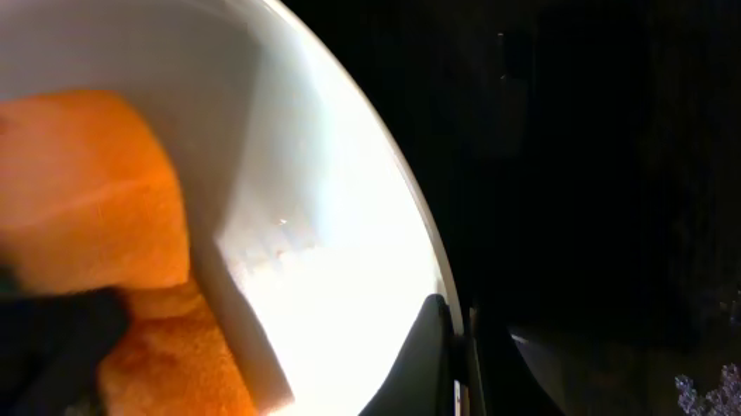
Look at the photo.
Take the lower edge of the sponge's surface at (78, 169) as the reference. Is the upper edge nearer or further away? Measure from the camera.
further away
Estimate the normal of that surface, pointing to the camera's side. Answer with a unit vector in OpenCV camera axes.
[0.39, -0.19, -0.90]
